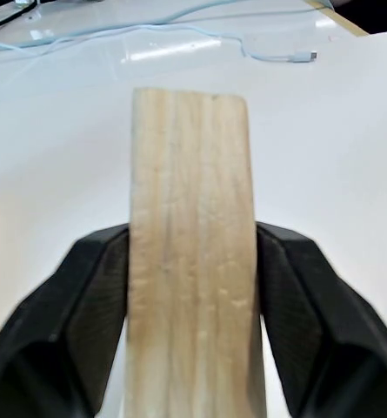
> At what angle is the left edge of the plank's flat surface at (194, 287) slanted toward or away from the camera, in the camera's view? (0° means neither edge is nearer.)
1 degree toward
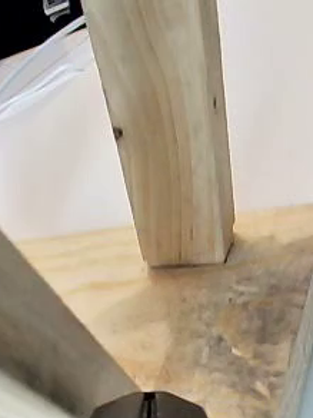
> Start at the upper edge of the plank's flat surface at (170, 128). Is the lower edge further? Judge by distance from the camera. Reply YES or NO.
YES
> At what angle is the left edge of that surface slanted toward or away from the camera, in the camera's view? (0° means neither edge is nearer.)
14 degrees away
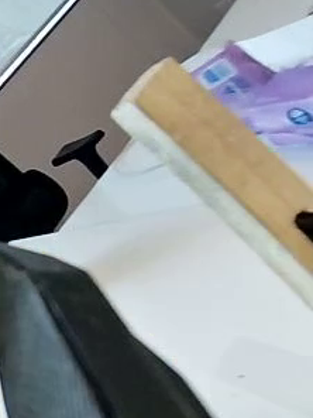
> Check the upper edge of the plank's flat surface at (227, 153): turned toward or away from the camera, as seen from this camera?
Away
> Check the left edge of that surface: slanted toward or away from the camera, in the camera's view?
Toward
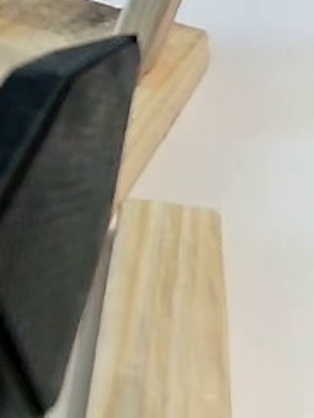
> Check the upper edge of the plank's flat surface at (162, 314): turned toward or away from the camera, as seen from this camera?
Away
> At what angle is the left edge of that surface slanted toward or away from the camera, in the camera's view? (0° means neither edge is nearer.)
3 degrees toward
